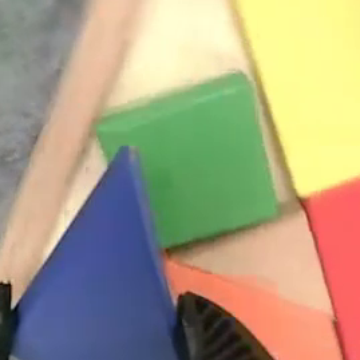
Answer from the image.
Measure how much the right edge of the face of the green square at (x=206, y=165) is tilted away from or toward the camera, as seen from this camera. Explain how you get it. Normal (right, down, forward): [0.17, 0.39, -0.90]
Result: 13° away.
